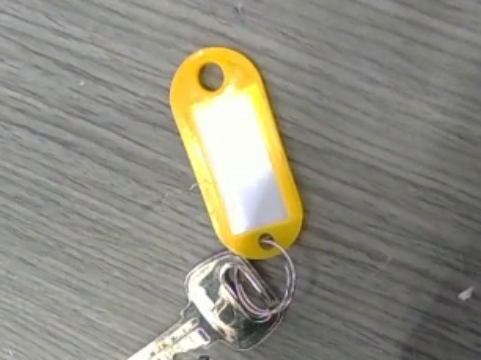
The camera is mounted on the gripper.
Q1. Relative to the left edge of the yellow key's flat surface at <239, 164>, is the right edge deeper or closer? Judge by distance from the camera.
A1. closer

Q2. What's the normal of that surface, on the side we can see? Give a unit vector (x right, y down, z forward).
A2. (-0.25, 0.09, -0.96)

